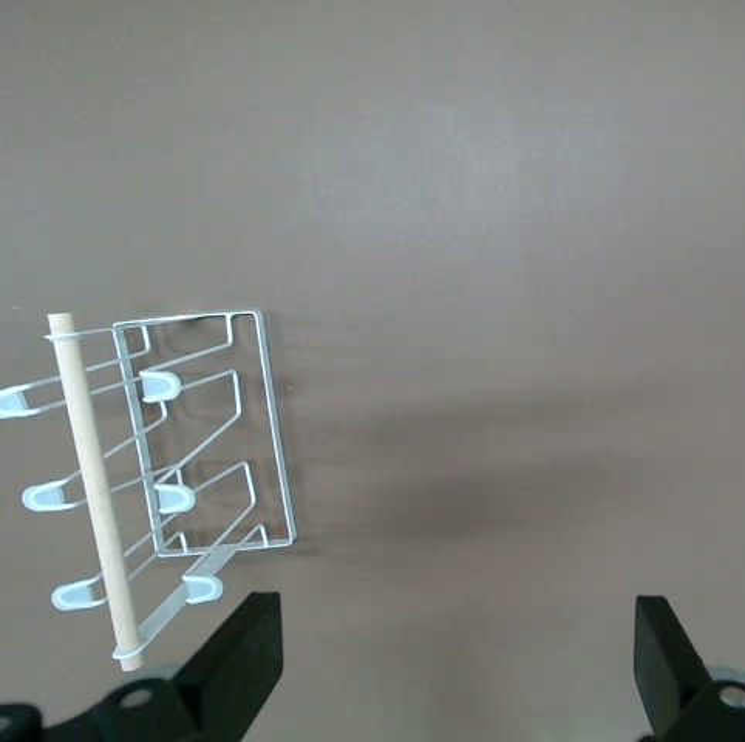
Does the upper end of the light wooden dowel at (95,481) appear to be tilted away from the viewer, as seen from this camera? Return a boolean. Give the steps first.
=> Ends: upper (61,313); lower (130,650)
Axis, lower to upper (right, down, forward): (-0.09, -0.98, -0.19)
Result: False
